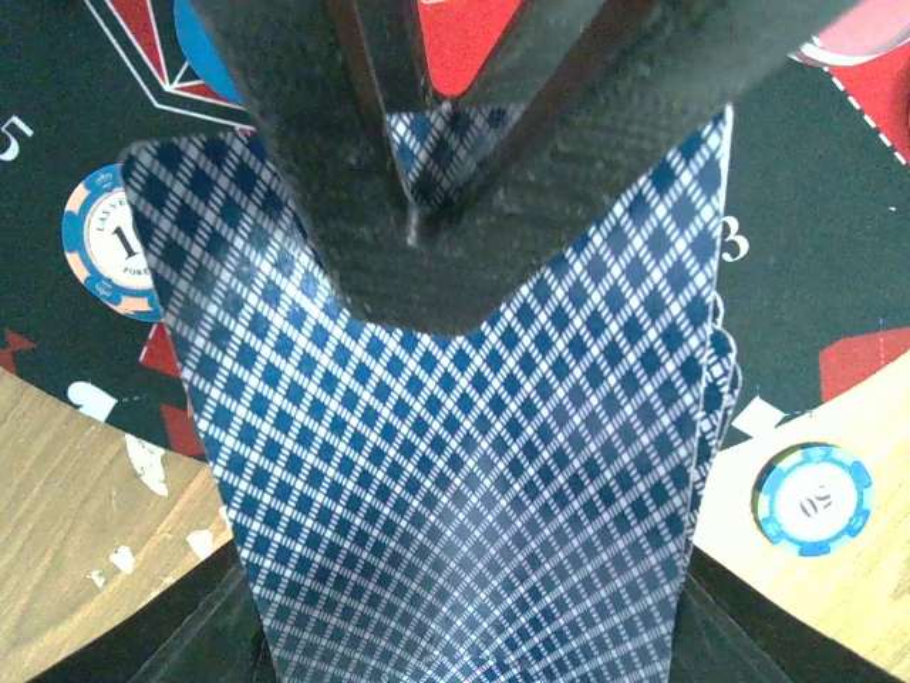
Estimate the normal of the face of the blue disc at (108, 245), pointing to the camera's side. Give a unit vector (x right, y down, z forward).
[0.05, 0.14, -0.99]
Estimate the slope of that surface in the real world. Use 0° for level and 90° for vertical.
2°
